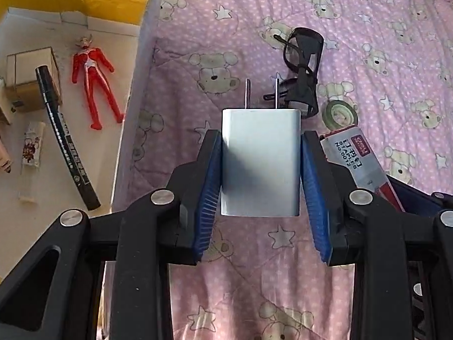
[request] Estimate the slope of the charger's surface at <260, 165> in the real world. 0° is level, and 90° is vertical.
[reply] 35°
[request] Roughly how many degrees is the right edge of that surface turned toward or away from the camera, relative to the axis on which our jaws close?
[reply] 4° toward
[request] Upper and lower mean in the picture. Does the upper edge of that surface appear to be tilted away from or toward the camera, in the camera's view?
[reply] Toward
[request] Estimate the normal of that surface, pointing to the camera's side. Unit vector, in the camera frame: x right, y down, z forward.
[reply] (-0.17, 0.16, -0.97)
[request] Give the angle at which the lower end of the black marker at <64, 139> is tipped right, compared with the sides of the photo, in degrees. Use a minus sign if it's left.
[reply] 21
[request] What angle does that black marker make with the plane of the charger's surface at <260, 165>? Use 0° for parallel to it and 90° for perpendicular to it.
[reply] 8°
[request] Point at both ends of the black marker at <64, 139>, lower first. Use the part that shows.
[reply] <95, 209> and <40, 66>
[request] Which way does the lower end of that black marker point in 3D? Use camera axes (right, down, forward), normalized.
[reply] (0.41, 0.89, 0.22)
